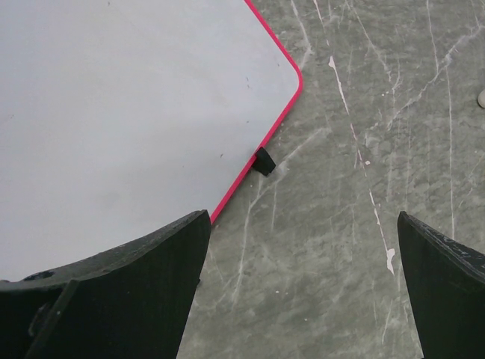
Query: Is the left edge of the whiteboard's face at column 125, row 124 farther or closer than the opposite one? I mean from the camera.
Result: closer
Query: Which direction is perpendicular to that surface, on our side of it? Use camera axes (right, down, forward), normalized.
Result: (0.55, -0.01, -0.84)
